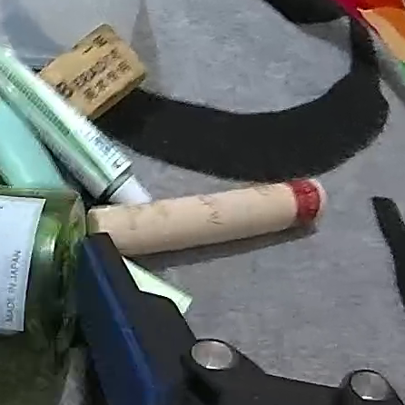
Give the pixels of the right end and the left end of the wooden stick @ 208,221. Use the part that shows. 325,199 and 89,238
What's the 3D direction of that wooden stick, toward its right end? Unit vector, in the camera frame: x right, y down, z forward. (0.88, -0.11, 0.47)
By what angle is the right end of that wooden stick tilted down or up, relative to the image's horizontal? 9° up
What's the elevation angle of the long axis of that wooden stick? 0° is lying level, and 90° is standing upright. 0°
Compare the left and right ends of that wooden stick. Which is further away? right
